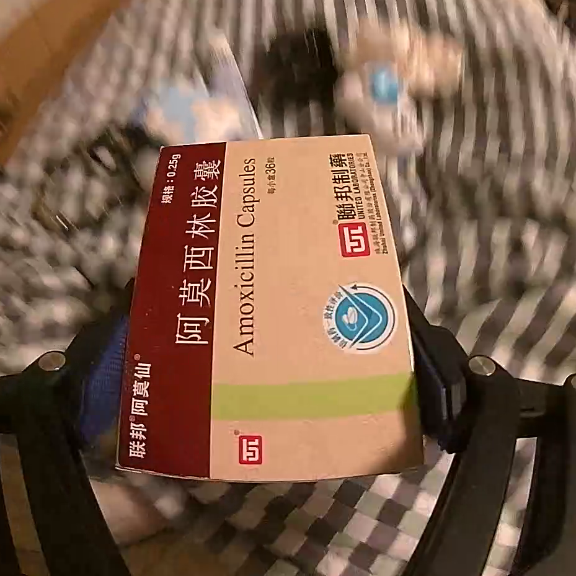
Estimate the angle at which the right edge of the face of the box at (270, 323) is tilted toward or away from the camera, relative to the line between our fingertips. toward by 3°
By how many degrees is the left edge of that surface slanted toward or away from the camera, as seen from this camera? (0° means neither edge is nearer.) away by 3°
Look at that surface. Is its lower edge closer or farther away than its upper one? closer
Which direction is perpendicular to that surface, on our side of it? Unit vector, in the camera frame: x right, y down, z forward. [0.00, -0.37, -0.93]
